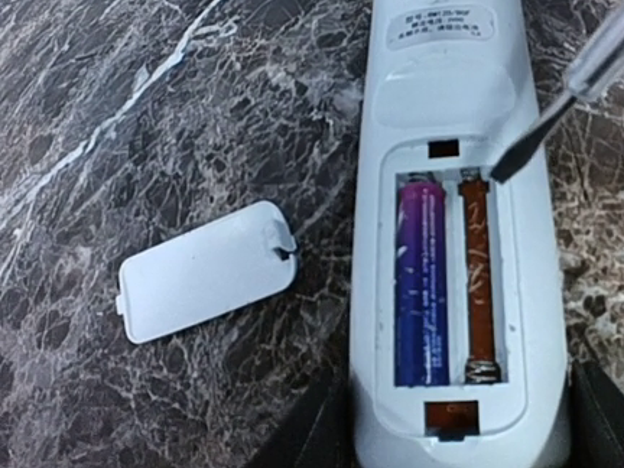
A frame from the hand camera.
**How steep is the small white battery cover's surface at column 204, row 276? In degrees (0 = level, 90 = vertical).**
3 degrees

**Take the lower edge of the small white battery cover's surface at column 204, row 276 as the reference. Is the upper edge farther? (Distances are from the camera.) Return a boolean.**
true

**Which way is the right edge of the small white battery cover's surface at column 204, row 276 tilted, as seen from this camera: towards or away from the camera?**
towards

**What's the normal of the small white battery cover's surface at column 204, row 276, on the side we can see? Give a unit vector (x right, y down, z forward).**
x=-0.37, y=-0.30, z=-0.88

